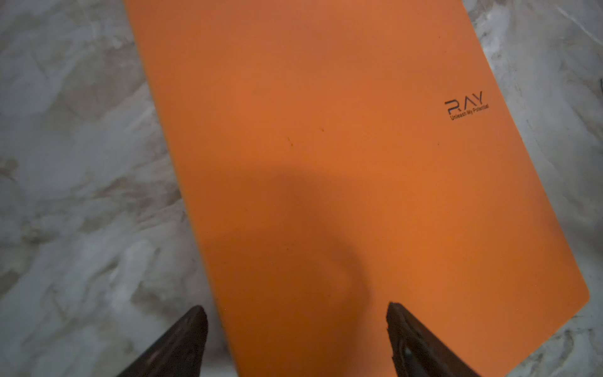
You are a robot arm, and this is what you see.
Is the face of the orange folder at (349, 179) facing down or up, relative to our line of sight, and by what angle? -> 15 degrees up
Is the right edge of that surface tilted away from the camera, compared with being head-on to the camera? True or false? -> true
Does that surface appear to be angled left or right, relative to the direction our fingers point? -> right
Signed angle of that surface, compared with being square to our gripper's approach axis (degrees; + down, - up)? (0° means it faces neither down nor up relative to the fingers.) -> -36
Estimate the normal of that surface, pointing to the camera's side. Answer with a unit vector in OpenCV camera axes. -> x=0.27, y=-0.20, z=-0.94
